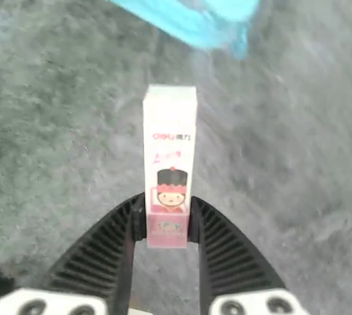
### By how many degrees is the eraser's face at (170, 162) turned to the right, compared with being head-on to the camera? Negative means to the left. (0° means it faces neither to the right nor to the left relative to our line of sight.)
-5

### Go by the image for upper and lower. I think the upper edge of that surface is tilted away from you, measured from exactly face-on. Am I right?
Nope.

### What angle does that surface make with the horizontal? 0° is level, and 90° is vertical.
22°.

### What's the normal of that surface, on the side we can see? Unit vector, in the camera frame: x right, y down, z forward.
[-0.05, 0.49, -0.87]

